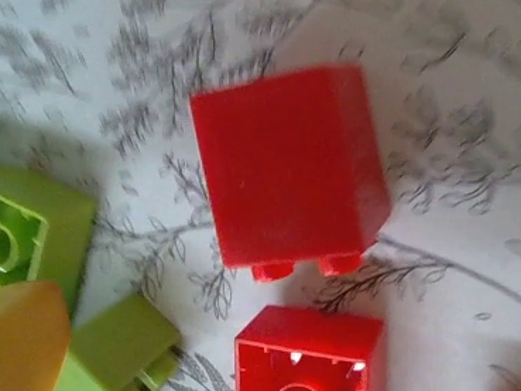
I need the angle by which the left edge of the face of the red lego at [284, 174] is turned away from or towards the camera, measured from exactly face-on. 20 deg away
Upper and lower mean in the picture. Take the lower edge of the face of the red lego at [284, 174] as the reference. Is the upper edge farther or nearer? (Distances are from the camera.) nearer
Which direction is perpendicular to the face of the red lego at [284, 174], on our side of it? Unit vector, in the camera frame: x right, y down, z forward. [-0.38, 0.22, -0.90]
